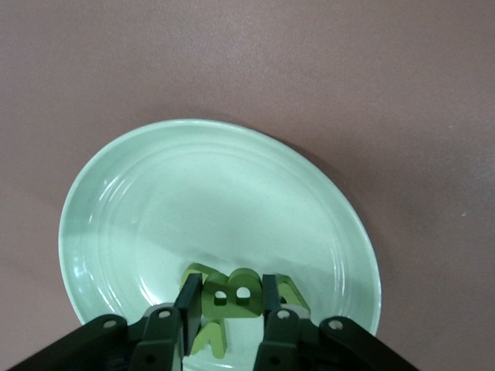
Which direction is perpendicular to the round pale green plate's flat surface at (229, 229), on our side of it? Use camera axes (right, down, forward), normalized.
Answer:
x=-0.23, y=0.26, z=-0.94
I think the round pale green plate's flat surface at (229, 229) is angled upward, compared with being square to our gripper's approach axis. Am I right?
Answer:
no
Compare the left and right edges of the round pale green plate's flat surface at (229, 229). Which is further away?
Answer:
the left edge
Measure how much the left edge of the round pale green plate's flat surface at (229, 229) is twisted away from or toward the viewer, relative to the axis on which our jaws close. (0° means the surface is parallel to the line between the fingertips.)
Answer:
away from the viewer by 13 degrees
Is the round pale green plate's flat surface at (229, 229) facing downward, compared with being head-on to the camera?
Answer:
yes
